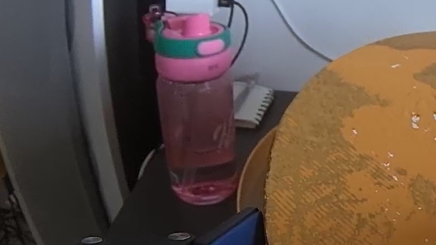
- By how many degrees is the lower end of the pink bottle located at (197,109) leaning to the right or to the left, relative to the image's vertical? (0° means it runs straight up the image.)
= Right by 3 deg.
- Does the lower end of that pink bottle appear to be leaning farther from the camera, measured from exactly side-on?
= Yes.
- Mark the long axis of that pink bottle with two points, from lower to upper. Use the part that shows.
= (207,204) and (195,14)
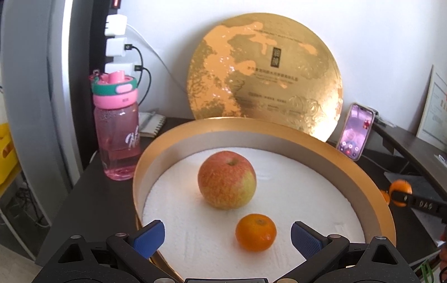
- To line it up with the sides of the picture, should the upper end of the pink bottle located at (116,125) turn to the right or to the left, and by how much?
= Turn it right by 6 deg.
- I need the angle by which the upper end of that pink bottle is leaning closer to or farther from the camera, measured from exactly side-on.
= Closer by 25 deg.
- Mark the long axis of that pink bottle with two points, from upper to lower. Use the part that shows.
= (113,71) and (125,179)
